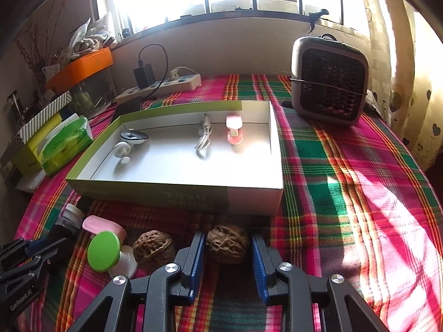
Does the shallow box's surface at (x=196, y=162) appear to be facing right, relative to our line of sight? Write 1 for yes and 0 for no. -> 0
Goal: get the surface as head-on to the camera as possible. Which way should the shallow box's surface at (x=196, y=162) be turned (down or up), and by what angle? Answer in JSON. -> {"turn": "down", "degrees": 48}
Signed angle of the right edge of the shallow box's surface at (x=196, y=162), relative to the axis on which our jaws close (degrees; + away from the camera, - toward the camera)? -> -6
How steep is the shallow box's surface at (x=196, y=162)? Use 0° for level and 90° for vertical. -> 2°
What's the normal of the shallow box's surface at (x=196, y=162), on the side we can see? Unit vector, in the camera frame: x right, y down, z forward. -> x=-0.11, y=-0.71, z=-0.69
